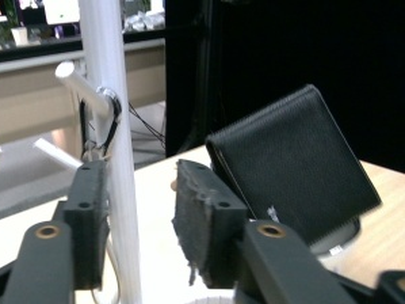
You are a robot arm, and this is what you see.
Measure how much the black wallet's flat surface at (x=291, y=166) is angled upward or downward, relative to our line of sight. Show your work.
Normal (right, down, forward): (0.29, -0.14, -0.95)
Result: 6 degrees up
